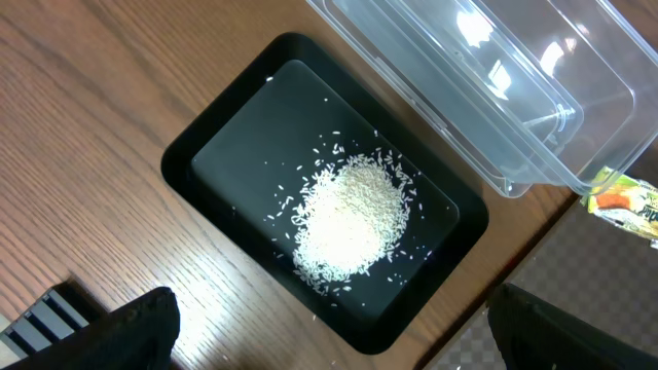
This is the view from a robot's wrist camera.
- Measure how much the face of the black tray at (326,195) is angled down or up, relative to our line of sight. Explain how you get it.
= Normal (right, down, forward): [0.10, -0.05, -0.99]
Result: 1° up
